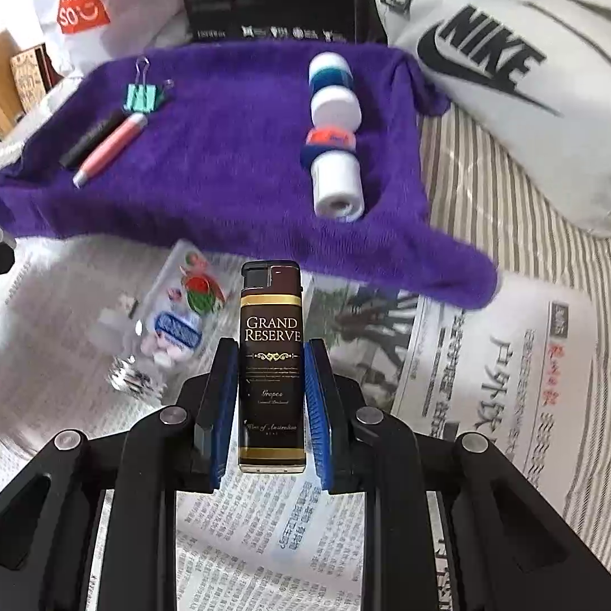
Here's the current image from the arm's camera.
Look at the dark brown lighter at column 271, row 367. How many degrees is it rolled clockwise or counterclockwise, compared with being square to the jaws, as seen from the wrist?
0°
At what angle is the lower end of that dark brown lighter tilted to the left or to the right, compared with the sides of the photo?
0°
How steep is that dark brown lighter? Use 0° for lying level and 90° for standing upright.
5°
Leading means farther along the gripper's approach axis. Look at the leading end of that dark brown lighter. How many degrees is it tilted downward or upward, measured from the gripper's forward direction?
48° upward
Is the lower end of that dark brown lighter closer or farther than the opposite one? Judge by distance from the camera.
Closer
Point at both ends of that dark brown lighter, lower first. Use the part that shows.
column 272, row 473 and column 271, row 260
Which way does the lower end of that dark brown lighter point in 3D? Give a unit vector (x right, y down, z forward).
[0.04, 0.94, -0.33]
